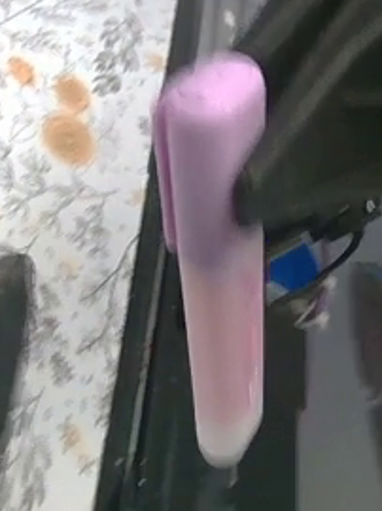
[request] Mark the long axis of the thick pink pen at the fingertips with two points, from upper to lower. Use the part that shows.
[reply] [195, 55] and [234, 466]
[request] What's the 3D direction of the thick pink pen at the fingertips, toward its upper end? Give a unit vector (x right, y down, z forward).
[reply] (-0.09, -0.74, -0.67)
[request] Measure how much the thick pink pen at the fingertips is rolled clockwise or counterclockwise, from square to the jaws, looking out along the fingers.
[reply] counterclockwise by 5 deg
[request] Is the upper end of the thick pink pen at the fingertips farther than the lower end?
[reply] no
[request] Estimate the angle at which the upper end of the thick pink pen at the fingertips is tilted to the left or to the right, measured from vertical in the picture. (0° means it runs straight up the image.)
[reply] to the left by 5 deg
